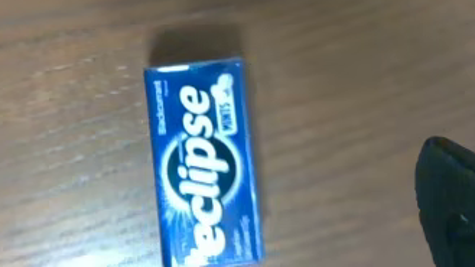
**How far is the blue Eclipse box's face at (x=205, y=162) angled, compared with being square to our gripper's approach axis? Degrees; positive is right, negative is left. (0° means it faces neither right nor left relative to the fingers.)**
0

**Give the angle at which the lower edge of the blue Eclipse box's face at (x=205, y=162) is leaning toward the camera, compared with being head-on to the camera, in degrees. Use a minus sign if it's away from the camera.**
-12

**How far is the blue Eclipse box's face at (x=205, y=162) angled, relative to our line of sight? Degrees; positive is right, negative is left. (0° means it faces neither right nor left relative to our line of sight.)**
3

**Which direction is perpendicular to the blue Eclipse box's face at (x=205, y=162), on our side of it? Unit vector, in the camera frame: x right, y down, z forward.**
(0.11, 0.15, -0.98)

